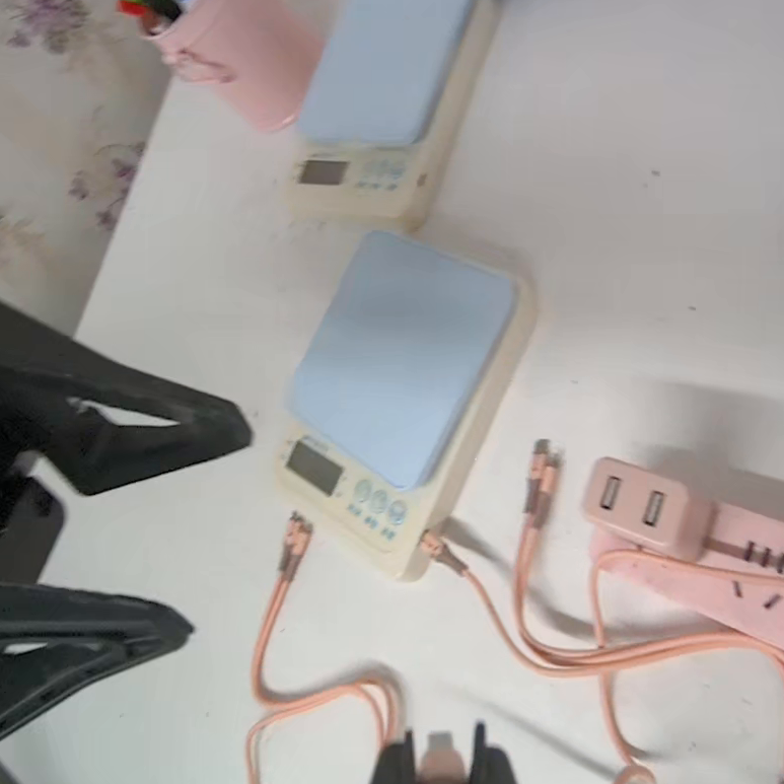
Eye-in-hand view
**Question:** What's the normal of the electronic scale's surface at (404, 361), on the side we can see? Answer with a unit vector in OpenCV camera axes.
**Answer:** (-0.57, -0.29, -0.77)

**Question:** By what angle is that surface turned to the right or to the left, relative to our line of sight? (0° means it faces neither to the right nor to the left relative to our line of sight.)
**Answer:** left by 36 degrees

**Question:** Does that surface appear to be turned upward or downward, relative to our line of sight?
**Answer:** up

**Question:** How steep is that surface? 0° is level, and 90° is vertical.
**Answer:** 1 degree

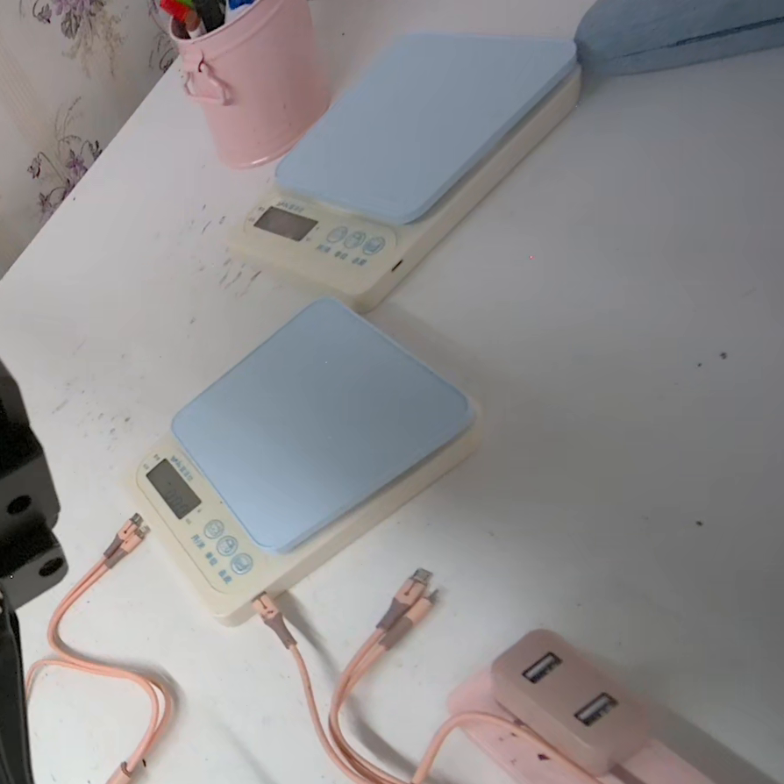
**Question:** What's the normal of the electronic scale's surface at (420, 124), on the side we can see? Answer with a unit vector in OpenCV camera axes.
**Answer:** (-0.15, -0.55, -0.82)

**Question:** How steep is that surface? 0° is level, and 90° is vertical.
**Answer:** 1 degree

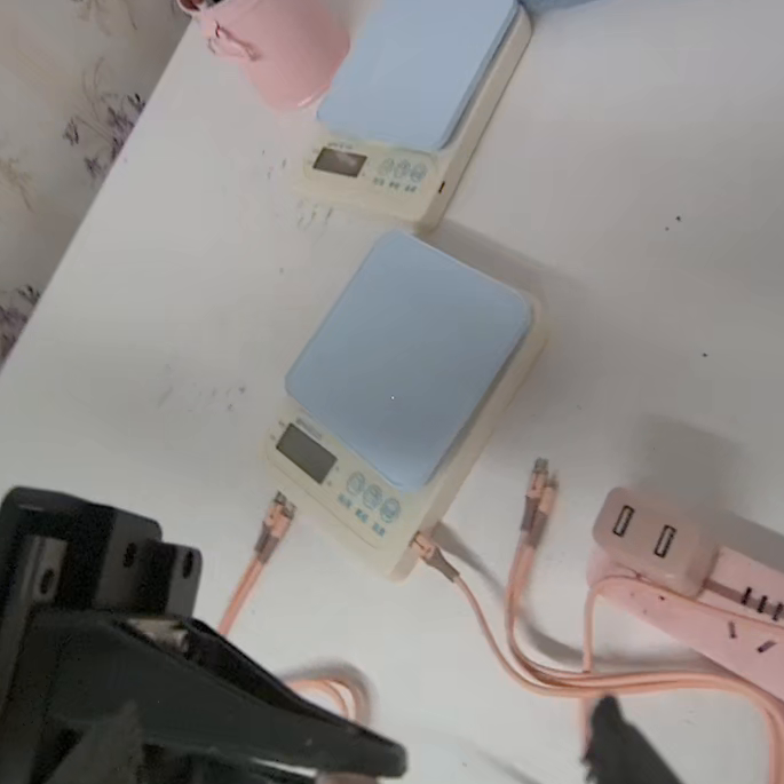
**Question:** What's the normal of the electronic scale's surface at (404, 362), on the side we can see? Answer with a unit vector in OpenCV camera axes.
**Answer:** (-0.45, -0.34, -0.83)

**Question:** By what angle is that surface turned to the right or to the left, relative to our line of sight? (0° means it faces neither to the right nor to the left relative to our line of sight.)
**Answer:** left by 28 degrees

